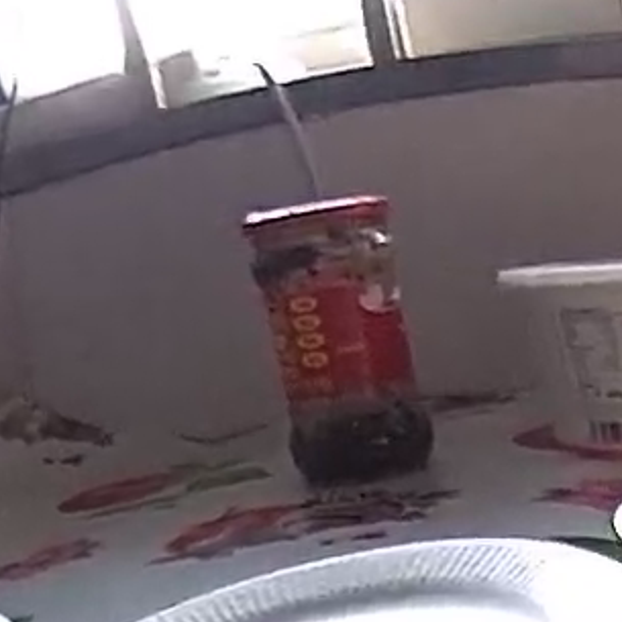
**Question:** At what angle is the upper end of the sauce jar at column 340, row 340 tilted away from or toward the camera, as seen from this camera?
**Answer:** toward by 6°

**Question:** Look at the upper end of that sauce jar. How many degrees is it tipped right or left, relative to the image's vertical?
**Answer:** left by 10°

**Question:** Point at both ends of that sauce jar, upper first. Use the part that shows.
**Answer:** column 316, row 201 and column 364, row 481

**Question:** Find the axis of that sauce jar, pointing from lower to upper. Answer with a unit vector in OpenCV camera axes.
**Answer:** x=-0.16, y=-0.98, z=-0.07

